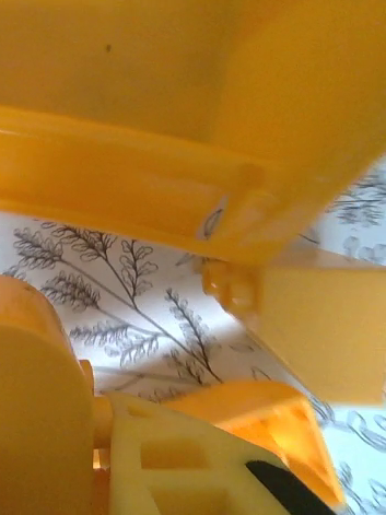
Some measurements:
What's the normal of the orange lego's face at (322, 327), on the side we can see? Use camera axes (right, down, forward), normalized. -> [0.25, 0.18, -0.95]
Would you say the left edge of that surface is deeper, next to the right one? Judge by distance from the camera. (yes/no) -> no
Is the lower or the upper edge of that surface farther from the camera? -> the lower edge
